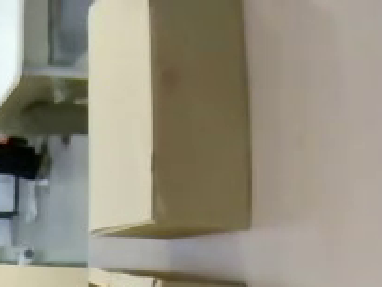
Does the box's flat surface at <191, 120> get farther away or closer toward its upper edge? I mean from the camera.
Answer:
farther away
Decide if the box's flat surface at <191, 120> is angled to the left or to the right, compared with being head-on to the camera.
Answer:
right
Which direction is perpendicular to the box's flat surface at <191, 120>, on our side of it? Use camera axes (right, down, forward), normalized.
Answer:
x=0.39, y=-0.18, z=-0.90
